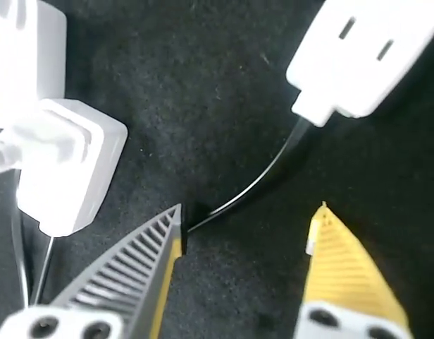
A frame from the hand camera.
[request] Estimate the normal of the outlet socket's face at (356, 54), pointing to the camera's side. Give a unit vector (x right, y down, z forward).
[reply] (-0.30, 0.19, -0.94)
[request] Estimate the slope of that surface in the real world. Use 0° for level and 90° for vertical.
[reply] 6°
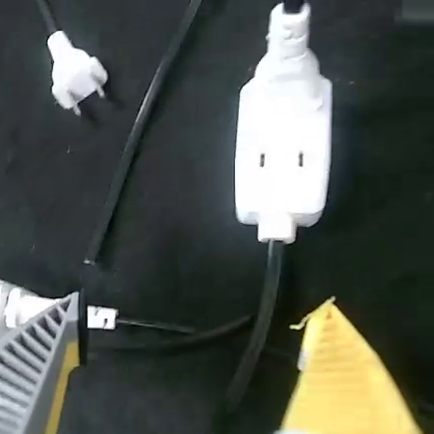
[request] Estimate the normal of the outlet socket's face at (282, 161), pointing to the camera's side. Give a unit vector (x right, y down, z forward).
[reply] (-0.08, -0.09, -0.99)
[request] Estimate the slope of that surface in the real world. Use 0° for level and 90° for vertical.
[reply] 14°
